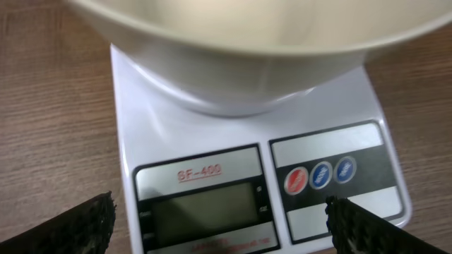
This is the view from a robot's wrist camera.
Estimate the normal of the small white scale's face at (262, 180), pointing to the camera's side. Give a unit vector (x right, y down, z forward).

[0.08, -0.19, -0.98]

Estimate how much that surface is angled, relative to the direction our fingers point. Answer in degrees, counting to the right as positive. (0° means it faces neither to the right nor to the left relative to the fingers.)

5

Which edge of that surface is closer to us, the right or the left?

Left.

